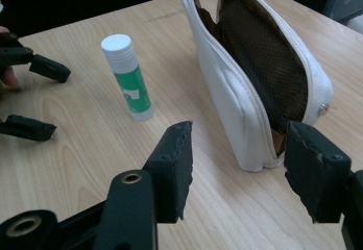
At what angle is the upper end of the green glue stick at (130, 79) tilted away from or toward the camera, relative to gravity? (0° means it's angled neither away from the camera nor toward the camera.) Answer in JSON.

{"direction": "none", "degrees": 0}

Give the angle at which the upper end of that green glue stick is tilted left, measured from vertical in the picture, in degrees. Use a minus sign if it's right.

21

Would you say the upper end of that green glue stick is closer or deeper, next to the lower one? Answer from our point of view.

closer

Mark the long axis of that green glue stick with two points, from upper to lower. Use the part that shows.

(112, 34) and (146, 119)

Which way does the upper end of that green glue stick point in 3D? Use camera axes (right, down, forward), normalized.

(-0.12, -0.61, -0.78)

